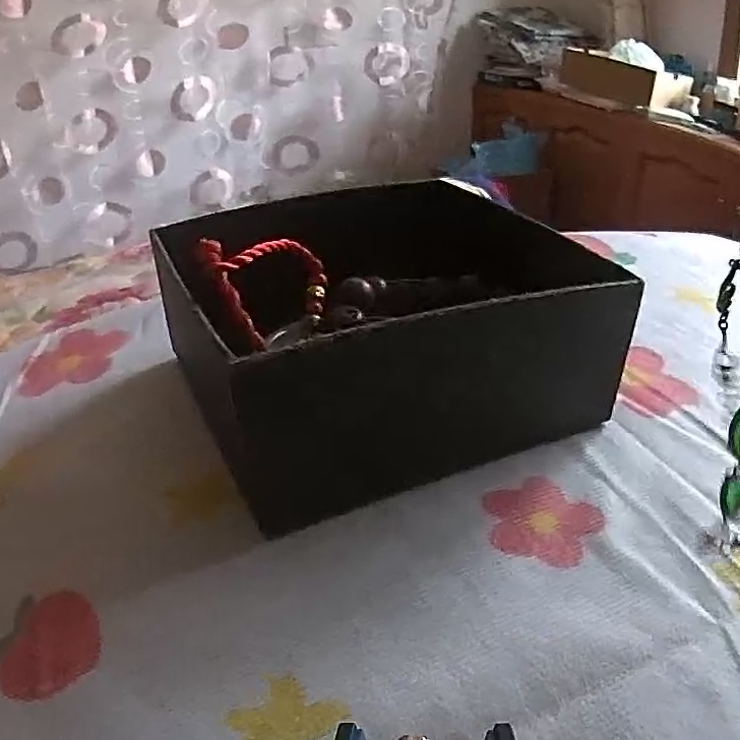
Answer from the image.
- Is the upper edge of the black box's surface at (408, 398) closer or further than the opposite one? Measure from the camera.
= closer
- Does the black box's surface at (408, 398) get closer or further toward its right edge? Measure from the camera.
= further
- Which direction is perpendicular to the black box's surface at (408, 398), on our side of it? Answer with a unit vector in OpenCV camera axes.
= (0.42, 0.46, -0.78)
